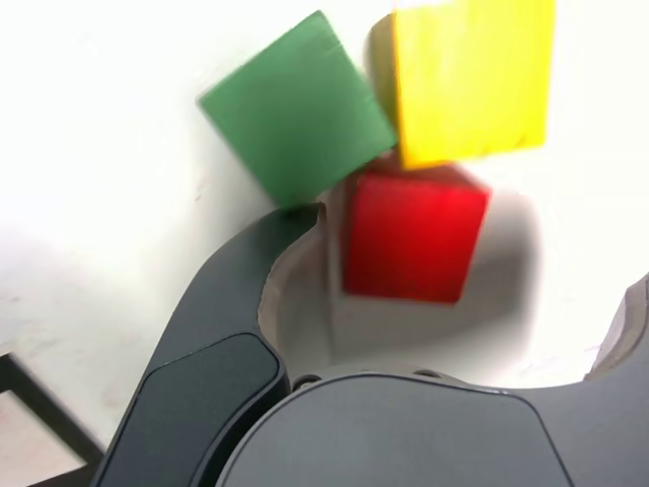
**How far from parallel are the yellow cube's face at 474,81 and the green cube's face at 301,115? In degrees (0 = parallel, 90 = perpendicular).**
0 degrees.

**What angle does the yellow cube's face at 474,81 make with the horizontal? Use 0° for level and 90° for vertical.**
2 degrees.

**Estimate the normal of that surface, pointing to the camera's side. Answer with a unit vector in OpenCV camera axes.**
[0.03, 0.38, -0.92]

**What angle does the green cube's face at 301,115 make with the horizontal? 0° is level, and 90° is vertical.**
2 degrees.

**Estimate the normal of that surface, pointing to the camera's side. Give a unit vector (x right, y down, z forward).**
[0.02, 0.38, -0.93]

